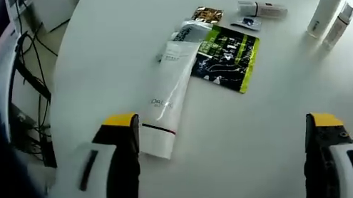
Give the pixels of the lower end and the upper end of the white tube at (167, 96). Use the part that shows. (154, 155) and (185, 37)
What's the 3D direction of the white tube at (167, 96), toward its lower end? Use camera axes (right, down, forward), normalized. [-0.21, 0.87, -0.45]
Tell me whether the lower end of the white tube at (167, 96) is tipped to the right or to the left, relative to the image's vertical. Left.
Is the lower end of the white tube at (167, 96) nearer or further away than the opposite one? Nearer.
